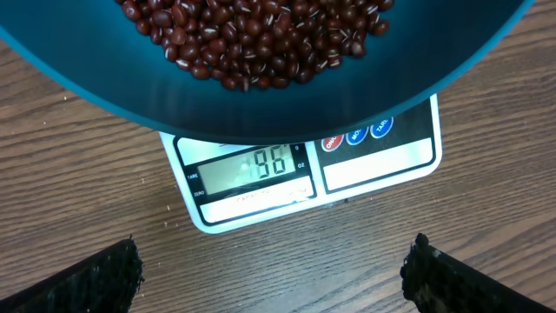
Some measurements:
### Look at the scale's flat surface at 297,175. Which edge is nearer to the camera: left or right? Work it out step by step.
Normal (right, down, forward): [0.08, 0.24, -0.97]
Result: Left

